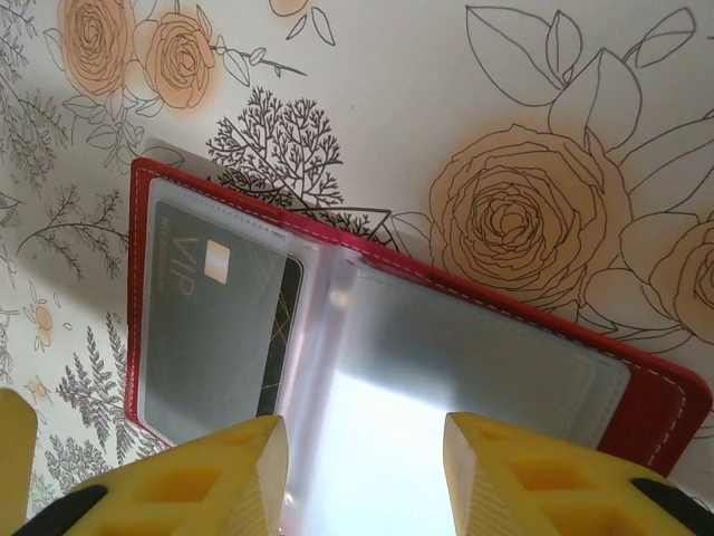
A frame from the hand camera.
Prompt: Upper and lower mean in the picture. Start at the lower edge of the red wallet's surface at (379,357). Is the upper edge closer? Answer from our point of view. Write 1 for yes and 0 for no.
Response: 1

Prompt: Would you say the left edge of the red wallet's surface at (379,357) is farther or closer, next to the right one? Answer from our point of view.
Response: farther

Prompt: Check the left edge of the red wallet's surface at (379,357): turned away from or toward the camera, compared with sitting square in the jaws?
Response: away from the camera

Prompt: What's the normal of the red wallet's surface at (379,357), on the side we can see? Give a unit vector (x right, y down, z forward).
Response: x=-0.42, y=0.23, z=-0.88

